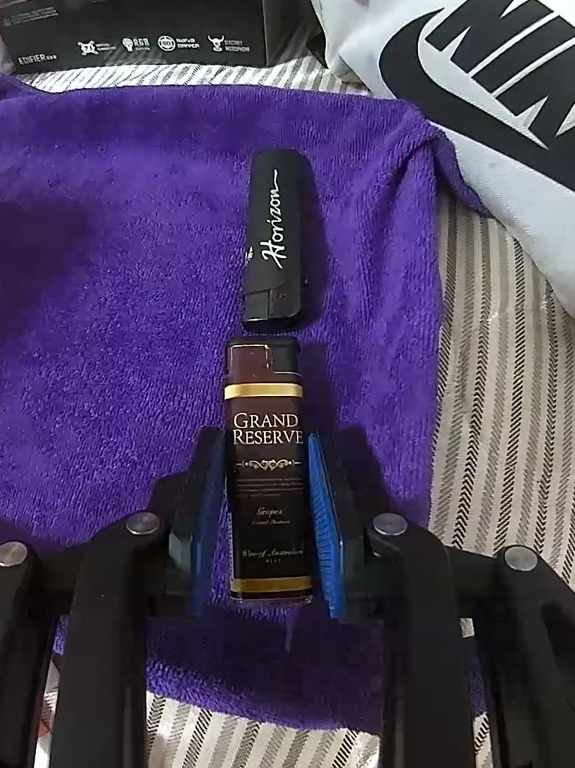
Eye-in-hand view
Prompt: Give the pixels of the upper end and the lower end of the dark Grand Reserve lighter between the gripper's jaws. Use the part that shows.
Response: (261,338) and (271,604)

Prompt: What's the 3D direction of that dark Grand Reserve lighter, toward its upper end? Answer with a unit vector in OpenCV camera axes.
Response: x=-0.05, y=-0.95, z=0.30

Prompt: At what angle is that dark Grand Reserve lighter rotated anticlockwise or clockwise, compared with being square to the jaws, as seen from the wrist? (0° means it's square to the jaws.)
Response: Anticlockwise by 3°

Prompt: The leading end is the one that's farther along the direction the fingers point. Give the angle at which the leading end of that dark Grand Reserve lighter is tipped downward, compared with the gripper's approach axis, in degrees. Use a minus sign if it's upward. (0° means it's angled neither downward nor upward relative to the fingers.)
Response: -51

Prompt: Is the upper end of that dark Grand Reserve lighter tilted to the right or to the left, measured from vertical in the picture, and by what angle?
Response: Left by 2°

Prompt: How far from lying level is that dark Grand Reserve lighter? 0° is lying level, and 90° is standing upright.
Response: 1°

